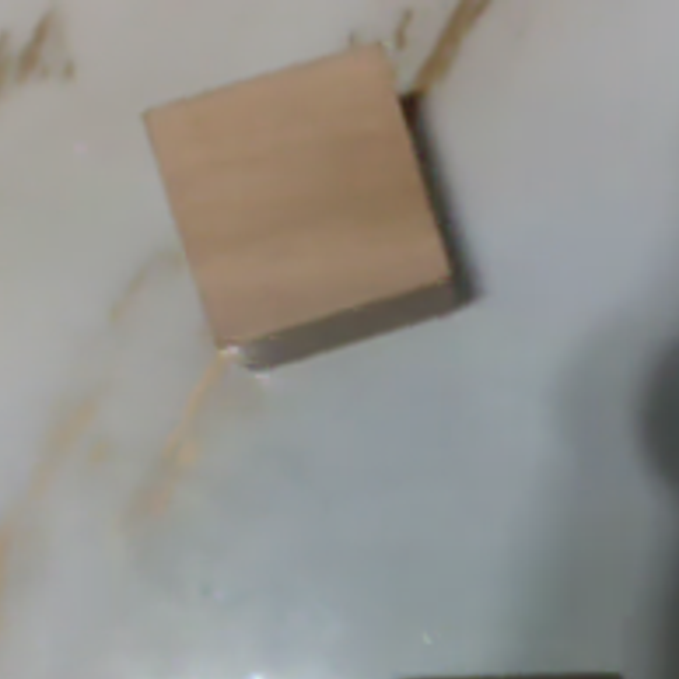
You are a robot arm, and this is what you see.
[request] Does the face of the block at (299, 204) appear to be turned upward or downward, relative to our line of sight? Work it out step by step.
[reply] Normal (right, down, forward): (-0.08, -0.10, -0.99)
Result: Upward
